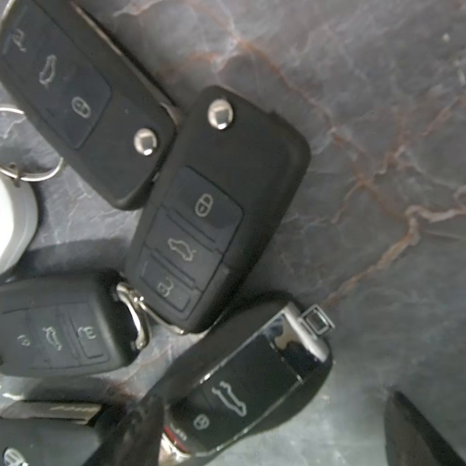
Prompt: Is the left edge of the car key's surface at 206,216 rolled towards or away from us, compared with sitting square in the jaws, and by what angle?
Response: 17° away from us

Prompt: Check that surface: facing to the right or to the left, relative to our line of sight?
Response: to the left

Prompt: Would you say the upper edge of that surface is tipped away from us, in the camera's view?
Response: no

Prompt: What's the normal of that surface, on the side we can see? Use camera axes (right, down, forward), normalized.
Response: (-0.42, 0.26, -0.87)

